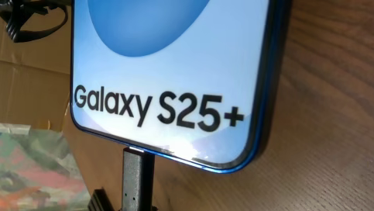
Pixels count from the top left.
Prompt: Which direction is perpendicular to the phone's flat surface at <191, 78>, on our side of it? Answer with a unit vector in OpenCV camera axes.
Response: (-0.38, -0.07, -0.92)

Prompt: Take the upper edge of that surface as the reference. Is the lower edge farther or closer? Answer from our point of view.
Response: closer

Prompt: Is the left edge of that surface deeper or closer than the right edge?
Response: deeper

